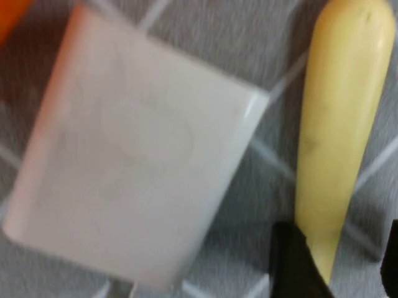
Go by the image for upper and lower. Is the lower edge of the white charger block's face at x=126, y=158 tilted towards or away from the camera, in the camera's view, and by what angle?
15 deg away from the camera

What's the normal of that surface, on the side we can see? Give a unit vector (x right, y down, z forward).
(0.11, 0.24, -0.96)

